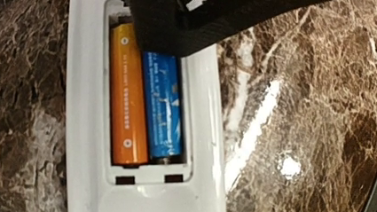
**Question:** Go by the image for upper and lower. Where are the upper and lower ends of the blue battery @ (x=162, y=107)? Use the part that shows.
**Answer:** (x=159, y=51) and (x=166, y=162)

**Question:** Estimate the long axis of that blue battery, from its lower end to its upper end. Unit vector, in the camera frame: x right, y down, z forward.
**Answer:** x=-0.07, y=-0.99, z=0.12

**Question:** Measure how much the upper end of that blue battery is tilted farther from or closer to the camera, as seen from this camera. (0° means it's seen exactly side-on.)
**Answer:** farther from the camera by 7 degrees

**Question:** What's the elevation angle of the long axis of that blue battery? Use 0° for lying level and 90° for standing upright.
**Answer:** 2 degrees

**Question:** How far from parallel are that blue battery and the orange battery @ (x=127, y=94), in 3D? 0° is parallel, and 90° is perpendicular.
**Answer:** 2 degrees

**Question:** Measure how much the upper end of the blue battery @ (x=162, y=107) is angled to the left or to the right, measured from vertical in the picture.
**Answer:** to the left by 4 degrees

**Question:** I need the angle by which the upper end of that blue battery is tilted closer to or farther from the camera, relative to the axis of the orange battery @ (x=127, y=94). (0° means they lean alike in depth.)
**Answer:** closer to the camera by 2 degrees

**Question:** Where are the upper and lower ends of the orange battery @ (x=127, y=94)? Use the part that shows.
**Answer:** (x=124, y=23) and (x=130, y=164)

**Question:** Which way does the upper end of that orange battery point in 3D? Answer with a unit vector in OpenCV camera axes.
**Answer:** x=-0.07, y=-0.98, z=0.16

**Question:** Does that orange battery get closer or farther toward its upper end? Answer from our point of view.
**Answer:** farther

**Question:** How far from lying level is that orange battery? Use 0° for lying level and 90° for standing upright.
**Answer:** 0 degrees

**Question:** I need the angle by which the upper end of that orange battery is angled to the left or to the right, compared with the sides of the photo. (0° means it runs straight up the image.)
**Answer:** to the left by 2 degrees

